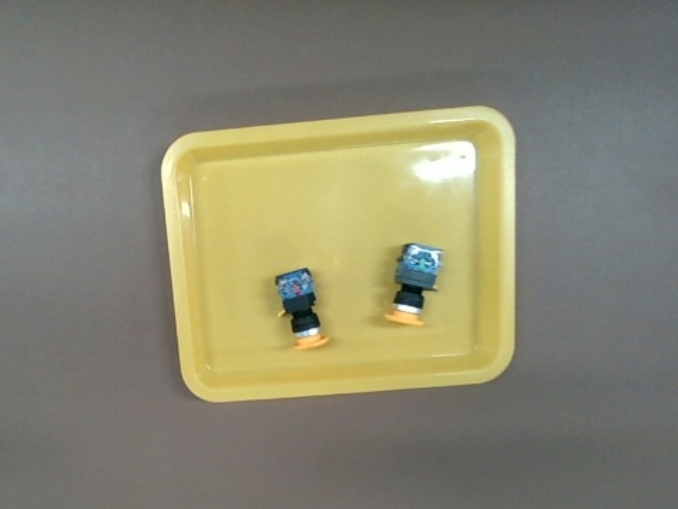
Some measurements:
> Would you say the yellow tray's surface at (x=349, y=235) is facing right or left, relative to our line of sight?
right
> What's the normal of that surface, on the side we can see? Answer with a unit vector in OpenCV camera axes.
(0.15, 0.01, -0.99)
